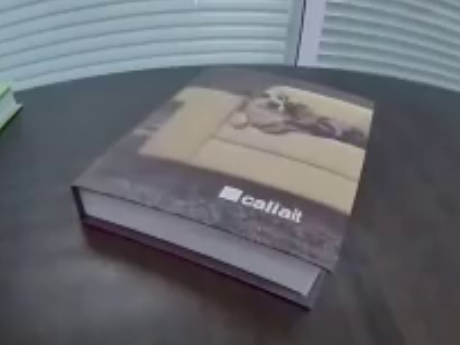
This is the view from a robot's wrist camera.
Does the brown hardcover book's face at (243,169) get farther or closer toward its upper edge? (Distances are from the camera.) Farther
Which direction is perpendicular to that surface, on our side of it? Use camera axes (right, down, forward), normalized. x=0.10, y=-0.82, z=-0.56
